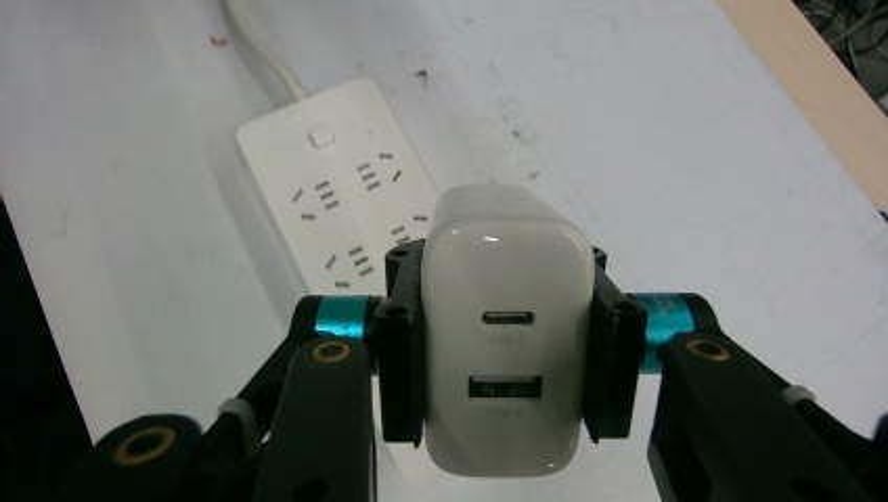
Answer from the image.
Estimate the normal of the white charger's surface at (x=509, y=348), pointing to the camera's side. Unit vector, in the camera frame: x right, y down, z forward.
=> [0.00, 0.23, -0.97]
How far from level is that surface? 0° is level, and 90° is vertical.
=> 29 degrees
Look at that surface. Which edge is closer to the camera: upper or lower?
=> The upper edge
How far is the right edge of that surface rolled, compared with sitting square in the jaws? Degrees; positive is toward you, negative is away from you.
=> 0
